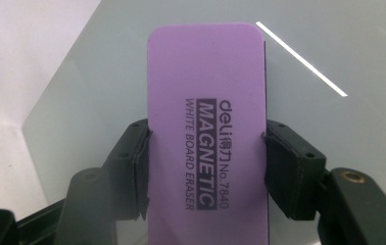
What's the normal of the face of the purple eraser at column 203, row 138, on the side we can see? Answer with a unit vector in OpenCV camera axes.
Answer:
(-0.06, -0.07, -1.00)
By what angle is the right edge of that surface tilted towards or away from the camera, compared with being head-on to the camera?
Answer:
1 deg towards
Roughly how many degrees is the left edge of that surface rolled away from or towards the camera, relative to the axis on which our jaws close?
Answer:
6 deg away
